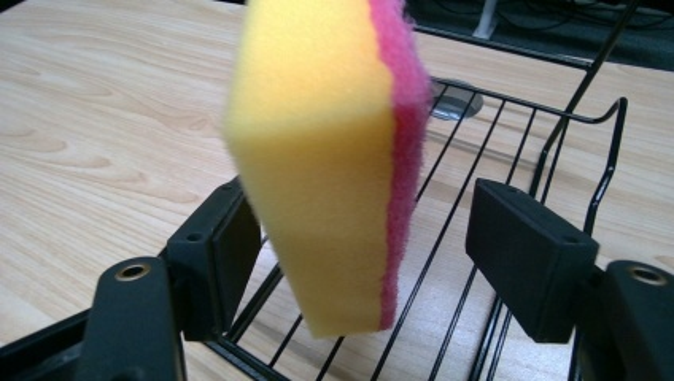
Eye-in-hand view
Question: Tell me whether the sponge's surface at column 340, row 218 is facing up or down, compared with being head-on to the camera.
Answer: Down.

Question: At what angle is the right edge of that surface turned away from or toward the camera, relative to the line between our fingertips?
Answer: Away by 3 deg.

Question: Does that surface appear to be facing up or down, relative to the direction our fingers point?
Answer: Down.

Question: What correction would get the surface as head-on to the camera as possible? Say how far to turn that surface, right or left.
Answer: Turn it left by 7 deg.

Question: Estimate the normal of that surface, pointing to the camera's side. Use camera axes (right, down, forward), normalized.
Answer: (0.06, 0.79, -0.62)

